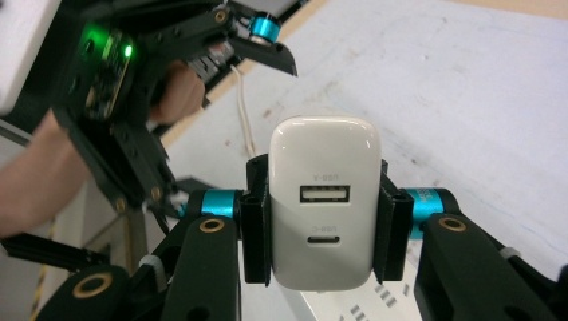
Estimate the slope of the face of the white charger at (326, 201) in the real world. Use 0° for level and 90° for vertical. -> 52 deg.
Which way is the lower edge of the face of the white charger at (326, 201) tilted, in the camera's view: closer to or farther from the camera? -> Farther.
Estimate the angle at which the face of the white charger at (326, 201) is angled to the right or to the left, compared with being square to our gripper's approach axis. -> 2 deg left.
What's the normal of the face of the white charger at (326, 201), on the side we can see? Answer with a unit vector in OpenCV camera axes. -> [-0.03, 0.17, -0.98]
